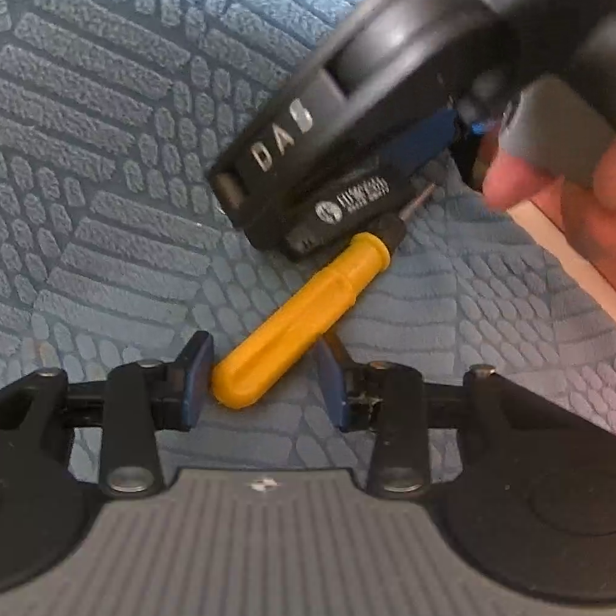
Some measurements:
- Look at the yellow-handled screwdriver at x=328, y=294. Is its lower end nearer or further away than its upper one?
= Nearer.
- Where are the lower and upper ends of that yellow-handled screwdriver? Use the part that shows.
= x=218, y=400 and x=433, y=184
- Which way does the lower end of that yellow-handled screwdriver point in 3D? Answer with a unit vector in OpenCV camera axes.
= x=-0.62, y=0.60, z=-0.51
